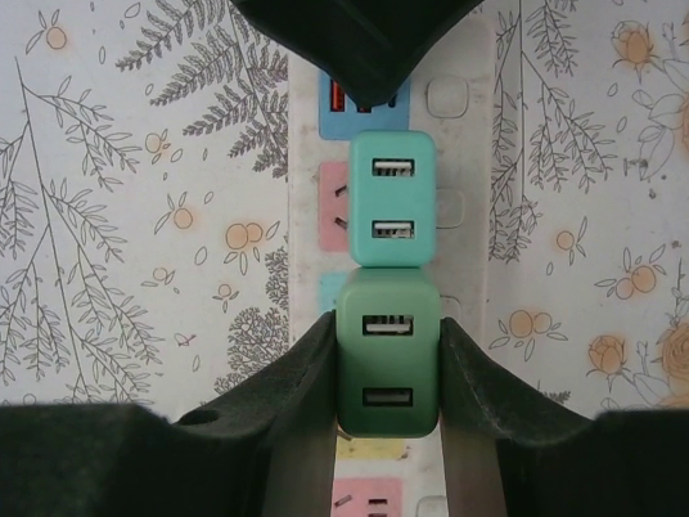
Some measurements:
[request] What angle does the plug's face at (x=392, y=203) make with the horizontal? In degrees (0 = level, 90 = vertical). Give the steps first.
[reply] Normal (right, down, forward): [-0.09, 0.09, -0.99]
Up: [-0.04, 0.10, -0.99]
Result: 3°
